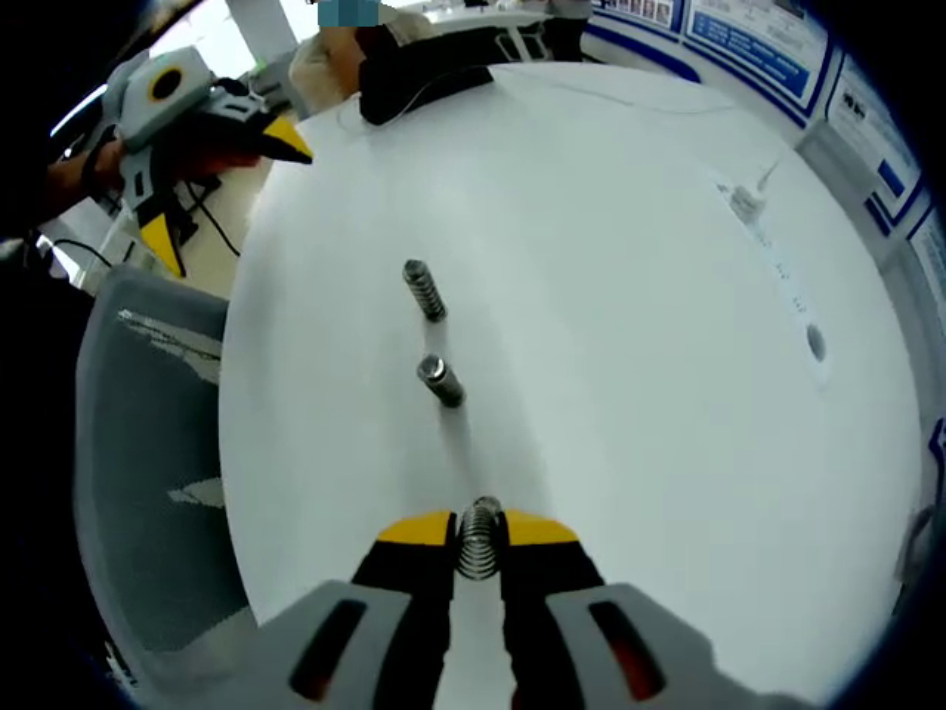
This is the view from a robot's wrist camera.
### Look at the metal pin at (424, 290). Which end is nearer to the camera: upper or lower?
upper

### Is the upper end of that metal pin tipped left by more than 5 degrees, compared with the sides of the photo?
yep

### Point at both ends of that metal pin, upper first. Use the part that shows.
(409, 259) and (439, 320)

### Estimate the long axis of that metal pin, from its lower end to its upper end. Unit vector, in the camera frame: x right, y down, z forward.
(-0.13, -0.36, -0.93)

